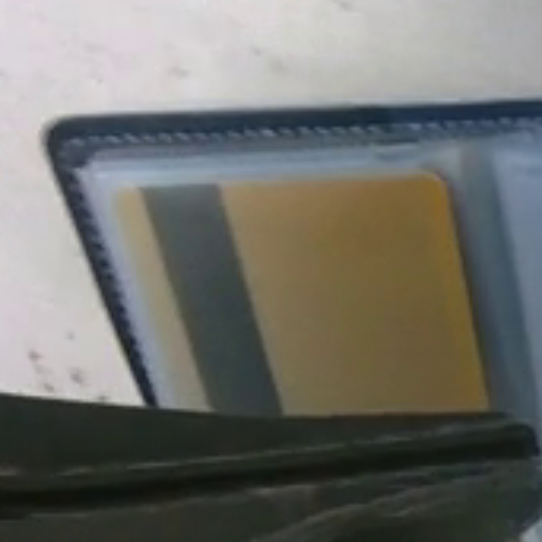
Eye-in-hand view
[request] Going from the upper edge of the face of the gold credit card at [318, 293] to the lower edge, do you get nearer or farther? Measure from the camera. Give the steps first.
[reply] Normal (right, down, forward): x=-0.41, y=0.31, z=-0.86
Result: Farther.
